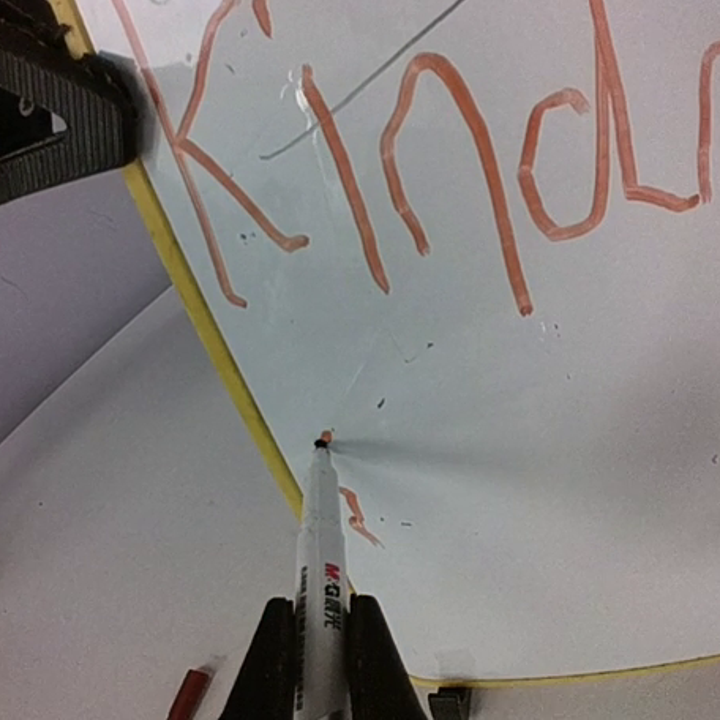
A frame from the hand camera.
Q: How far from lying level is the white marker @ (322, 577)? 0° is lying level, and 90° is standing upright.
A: 23°
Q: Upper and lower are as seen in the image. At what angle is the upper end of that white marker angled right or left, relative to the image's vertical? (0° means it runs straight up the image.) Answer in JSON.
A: {"direction": "none", "degrees": 0}
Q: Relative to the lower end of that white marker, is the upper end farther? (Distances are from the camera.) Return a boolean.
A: True
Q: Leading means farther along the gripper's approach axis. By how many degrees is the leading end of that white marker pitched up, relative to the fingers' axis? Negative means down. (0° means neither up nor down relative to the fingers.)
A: -5
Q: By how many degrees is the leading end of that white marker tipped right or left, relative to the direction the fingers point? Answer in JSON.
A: {"direction": "none", "degrees": 0}
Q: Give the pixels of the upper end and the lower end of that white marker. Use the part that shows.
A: (321, 434) and (322, 719)
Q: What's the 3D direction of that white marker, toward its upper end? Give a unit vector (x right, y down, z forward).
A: x=-0.07, y=-0.40, z=0.92
